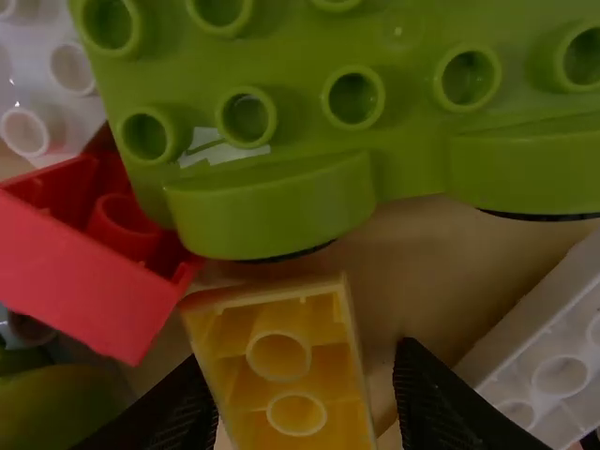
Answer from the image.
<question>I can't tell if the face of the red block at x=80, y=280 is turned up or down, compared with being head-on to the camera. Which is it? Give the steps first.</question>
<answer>Normal (right, down, forward): (-0.05, 0.33, -0.94)
Result: Down</answer>
